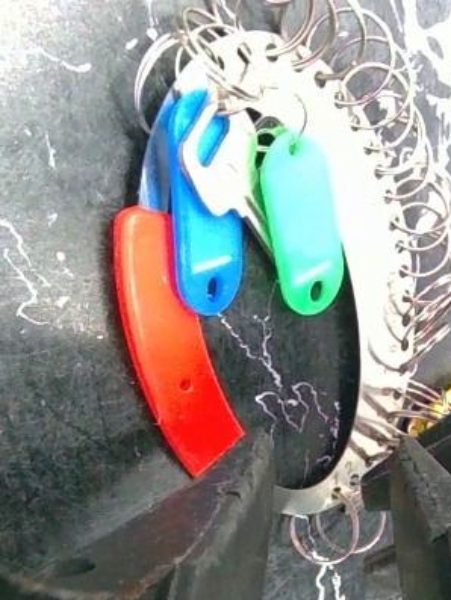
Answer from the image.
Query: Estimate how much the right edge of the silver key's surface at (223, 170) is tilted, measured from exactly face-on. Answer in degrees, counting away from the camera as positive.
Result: 51
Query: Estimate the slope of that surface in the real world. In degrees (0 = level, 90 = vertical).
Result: 17 deg.
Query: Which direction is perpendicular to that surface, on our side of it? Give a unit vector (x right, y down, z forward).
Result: (0.78, 0.06, -0.62)
